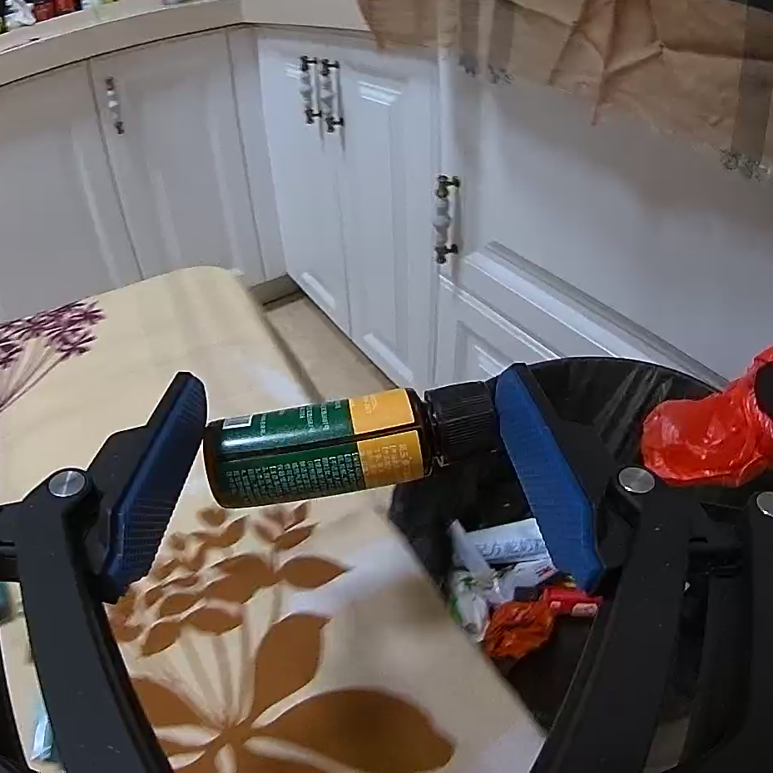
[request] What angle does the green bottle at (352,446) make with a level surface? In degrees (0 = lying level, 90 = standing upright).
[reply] 2°
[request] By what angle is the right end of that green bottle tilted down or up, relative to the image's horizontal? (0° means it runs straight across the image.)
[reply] up by 12°
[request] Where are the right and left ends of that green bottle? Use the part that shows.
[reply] (496,410) and (206,472)
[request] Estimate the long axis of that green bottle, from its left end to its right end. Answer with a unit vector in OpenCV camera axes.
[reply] [0.97, -0.22, 0.11]
